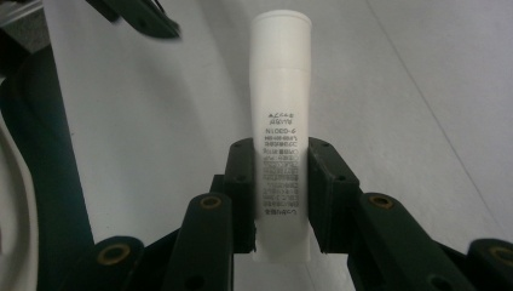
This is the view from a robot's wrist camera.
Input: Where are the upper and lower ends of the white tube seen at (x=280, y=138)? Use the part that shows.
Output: (x=281, y=11) and (x=278, y=262)
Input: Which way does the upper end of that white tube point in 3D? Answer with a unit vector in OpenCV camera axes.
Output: (0.02, -1.00, 0.06)
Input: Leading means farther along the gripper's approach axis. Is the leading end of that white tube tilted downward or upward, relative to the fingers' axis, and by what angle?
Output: Up by 68 deg
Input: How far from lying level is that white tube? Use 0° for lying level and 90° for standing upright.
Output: 6 deg
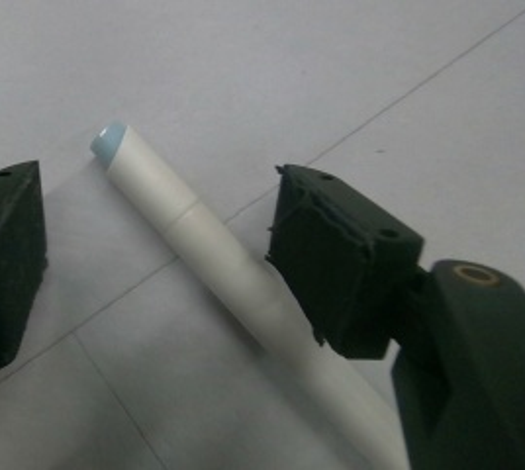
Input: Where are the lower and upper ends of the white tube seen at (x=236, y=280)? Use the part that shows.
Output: (x=406, y=465) and (x=101, y=132)
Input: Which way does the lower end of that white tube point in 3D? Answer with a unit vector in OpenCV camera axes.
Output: (0.66, 0.74, 0.13)
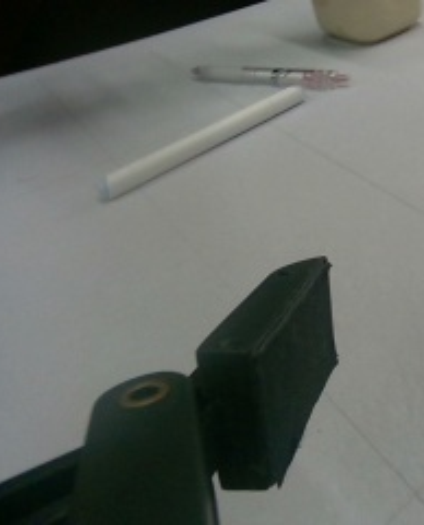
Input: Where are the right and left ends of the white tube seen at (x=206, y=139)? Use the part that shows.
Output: (x=302, y=91) and (x=97, y=192)
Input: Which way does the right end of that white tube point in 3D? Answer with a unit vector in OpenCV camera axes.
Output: (0.80, -0.57, 0.19)
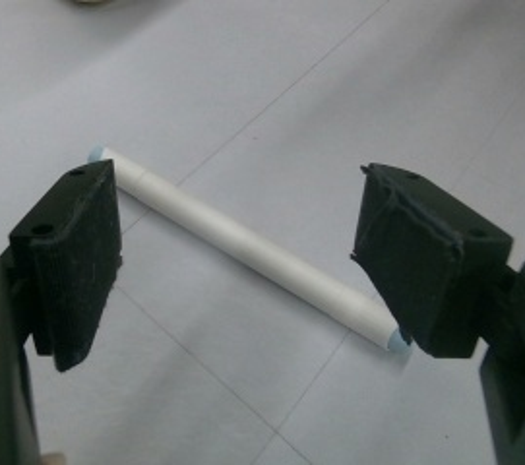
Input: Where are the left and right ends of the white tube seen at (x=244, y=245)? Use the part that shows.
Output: (x=91, y=153) and (x=408, y=344)
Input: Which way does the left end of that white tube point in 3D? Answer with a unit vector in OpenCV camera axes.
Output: (-0.85, -0.50, 0.20)
